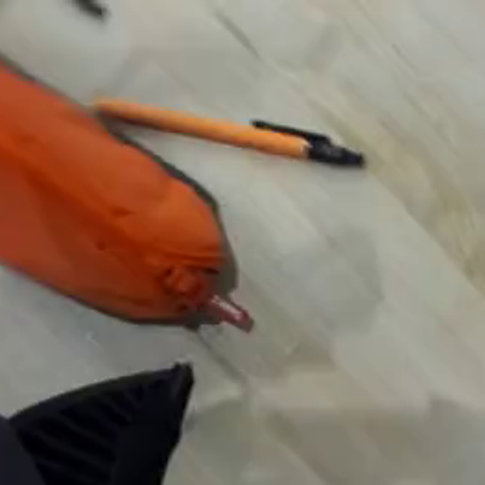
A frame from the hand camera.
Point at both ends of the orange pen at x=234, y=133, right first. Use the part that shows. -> x=365, y=158 and x=94, y=106
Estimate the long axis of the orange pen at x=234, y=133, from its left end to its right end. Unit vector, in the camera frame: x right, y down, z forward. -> (0.99, 0.16, -0.03)
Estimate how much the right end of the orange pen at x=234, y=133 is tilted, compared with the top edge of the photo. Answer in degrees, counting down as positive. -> 11
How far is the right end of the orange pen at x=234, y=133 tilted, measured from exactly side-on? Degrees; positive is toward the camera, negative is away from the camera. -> 4
